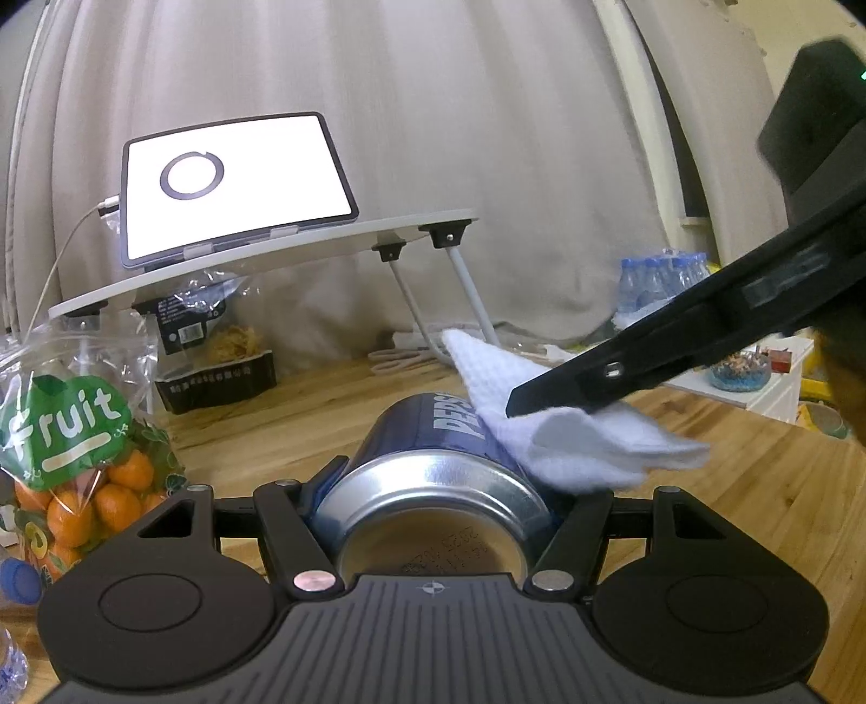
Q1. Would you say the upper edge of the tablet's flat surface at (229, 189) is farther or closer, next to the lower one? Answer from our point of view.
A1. Farther.

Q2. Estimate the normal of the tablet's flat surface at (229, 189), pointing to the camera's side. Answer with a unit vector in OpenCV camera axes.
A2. (0.42, -0.32, -0.85)

